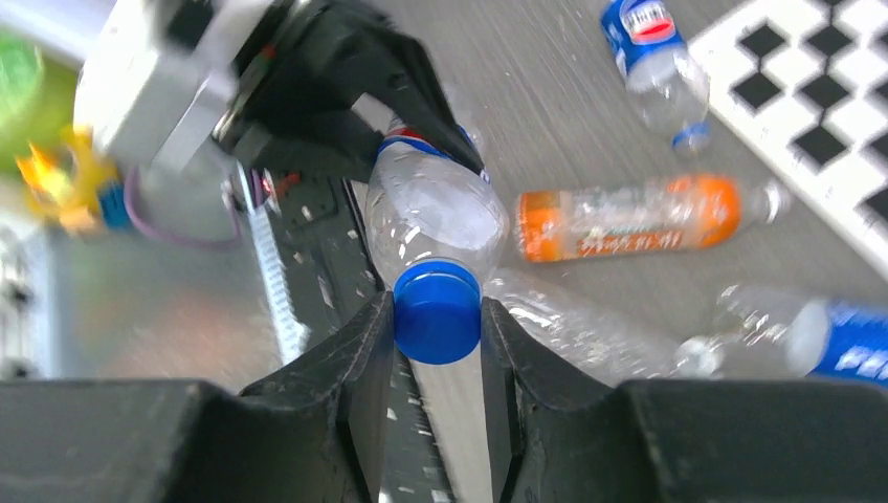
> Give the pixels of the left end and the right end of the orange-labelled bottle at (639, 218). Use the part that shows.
(516, 233) and (791, 200)
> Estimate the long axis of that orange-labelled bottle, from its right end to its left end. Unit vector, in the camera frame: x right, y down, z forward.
x=-0.96, y=0.11, z=0.26
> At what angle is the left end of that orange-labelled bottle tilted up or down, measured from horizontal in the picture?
7° down
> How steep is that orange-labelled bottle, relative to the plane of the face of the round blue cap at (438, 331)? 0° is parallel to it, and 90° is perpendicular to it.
13°
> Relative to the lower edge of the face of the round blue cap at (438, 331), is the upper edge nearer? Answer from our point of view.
yes
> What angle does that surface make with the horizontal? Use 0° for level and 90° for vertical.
50°
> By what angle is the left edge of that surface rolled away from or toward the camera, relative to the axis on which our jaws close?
4° toward
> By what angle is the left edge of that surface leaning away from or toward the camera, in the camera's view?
3° toward
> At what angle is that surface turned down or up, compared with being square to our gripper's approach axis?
20° up
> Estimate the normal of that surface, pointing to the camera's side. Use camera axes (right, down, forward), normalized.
x=0.05, y=0.51, z=-0.86
